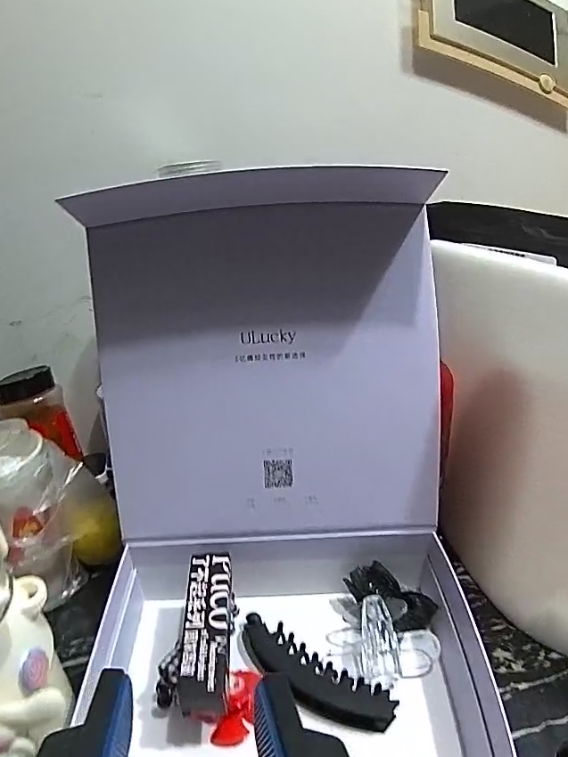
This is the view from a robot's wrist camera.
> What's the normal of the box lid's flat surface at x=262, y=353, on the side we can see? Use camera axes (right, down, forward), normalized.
x=0.03, y=0.06, z=-1.00
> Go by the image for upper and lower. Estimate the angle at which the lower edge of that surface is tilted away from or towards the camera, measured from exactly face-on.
1° away from the camera
